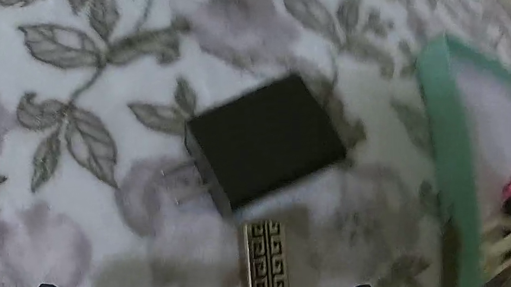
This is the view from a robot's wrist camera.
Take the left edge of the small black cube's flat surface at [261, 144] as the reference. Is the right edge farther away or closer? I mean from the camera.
Farther away
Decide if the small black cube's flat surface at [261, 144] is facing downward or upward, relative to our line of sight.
Upward
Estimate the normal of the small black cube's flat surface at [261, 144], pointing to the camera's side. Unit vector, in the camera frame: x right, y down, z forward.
x=0.17, y=-0.34, z=-0.93
